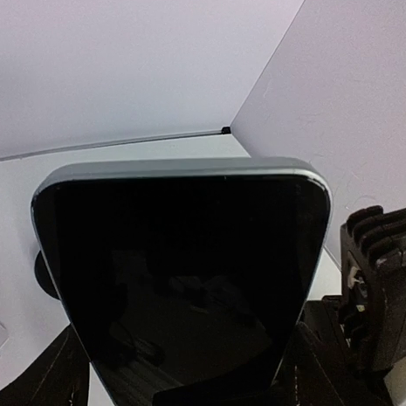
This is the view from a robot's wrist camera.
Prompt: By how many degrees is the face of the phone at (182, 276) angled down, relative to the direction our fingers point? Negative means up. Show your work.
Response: Normal (right, down, forward): (0.07, 0.44, -0.90)
Fingers: (-0.05, -0.46, 0.89)
Result: -1

